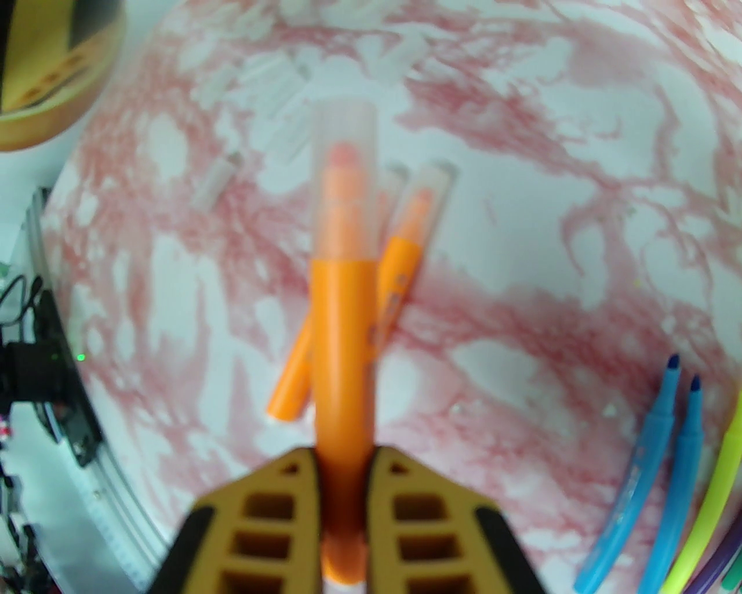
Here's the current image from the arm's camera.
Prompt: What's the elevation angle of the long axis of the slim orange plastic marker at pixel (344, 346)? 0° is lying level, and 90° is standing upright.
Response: 9 deg

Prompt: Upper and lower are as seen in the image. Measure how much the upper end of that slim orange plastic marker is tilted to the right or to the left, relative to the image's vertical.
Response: 1 deg right

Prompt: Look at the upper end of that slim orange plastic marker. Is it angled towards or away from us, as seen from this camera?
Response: Towards

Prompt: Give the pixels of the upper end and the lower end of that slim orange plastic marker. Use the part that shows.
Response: (348, 99) and (341, 584)

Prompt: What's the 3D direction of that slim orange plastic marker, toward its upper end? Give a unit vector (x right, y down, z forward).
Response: x=0.02, y=-1.00, z=-0.07

